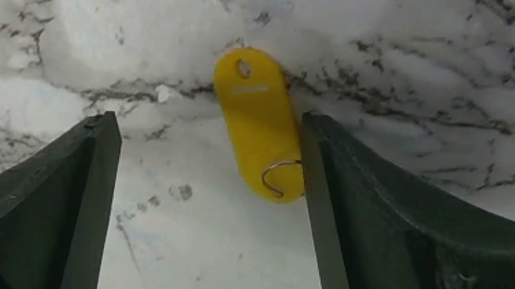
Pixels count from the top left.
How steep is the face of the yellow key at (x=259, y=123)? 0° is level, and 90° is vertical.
1 deg
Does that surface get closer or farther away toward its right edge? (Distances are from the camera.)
closer
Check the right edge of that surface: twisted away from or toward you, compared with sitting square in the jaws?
toward
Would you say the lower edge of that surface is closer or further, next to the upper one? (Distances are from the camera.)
further
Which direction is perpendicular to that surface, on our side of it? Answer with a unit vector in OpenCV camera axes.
(-0.40, 0.46, -0.79)
